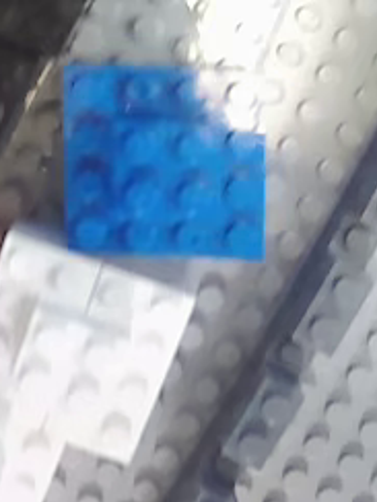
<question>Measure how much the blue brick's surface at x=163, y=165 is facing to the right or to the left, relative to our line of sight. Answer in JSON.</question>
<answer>{"direction": "right", "degrees": 1}</answer>
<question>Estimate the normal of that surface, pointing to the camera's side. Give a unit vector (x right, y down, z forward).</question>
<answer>[0.04, 0.11, -0.99]</answer>
